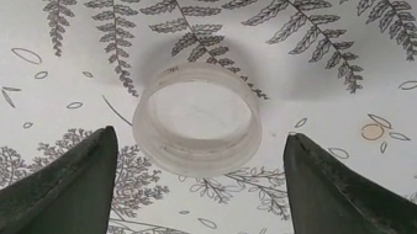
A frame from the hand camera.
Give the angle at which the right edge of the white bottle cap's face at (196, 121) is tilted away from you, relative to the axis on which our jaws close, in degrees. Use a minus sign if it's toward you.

-3

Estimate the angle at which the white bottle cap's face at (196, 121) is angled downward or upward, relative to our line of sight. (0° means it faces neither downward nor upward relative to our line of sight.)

40 degrees downward

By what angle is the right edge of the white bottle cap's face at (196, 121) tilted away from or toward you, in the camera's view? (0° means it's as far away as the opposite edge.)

6 degrees toward me

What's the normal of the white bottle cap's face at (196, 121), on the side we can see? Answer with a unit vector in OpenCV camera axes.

x=-0.06, y=0.64, z=-0.77

